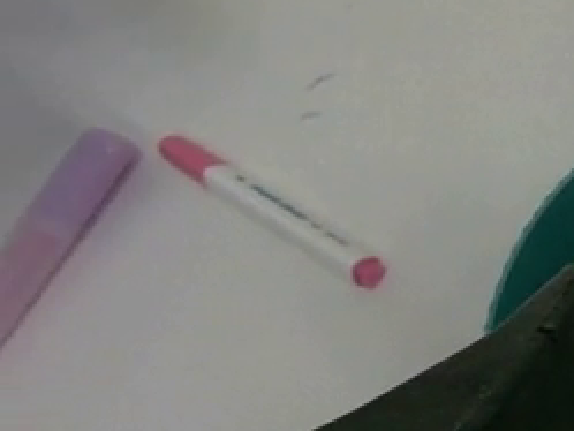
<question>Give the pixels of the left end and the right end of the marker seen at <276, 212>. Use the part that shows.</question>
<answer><161, 140> and <382, 279></answer>
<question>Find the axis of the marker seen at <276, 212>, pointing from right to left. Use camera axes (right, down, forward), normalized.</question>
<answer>[-0.65, -0.46, 0.60]</answer>
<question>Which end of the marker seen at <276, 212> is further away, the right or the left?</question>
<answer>the left end</answer>
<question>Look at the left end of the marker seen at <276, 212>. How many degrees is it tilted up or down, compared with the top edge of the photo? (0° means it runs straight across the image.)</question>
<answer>32 degrees up</answer>
